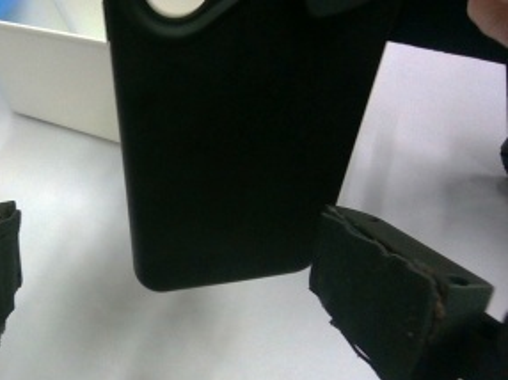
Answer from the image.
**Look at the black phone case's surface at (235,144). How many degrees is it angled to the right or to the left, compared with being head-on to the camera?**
right by 19 deg

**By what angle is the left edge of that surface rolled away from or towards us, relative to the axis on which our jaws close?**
towards by 4 deg

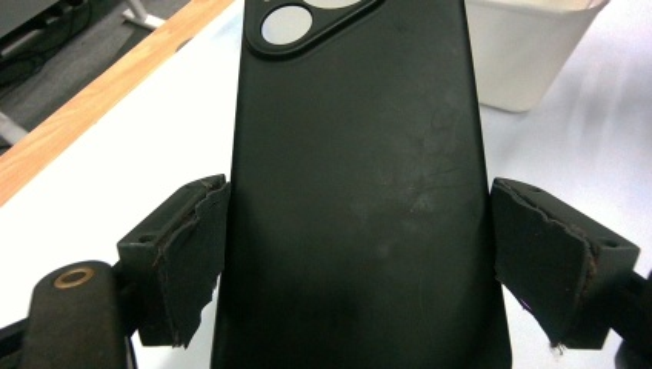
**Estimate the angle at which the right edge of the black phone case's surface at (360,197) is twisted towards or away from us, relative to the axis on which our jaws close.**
towards by 6 deg

